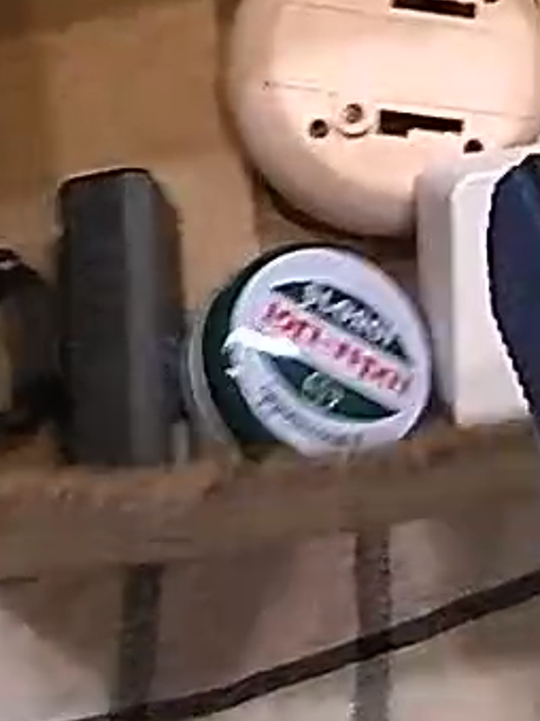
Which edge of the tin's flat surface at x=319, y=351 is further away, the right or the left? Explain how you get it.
Normal (right, down, forward): x=0.42, y=-0.28, z=-0.87
Result: The right edge.
